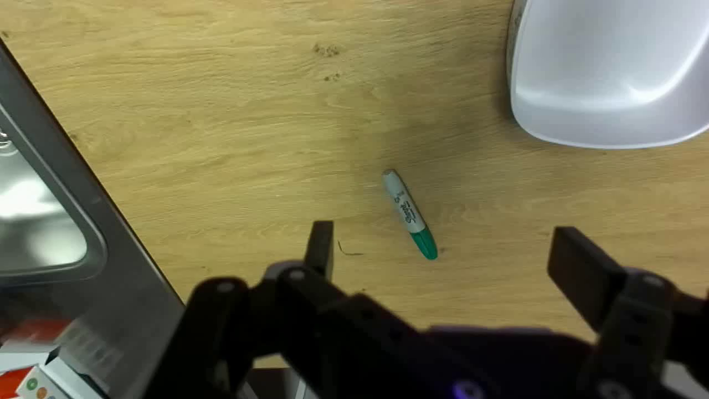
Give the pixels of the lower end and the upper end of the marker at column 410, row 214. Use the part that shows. column 434, row 258 and column 386, row 170
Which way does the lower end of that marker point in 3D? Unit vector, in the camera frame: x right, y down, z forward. x=0.46, y=0.74, z=0.48
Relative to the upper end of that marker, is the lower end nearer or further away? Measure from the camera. Further away.
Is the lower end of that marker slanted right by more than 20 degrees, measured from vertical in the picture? Yes.
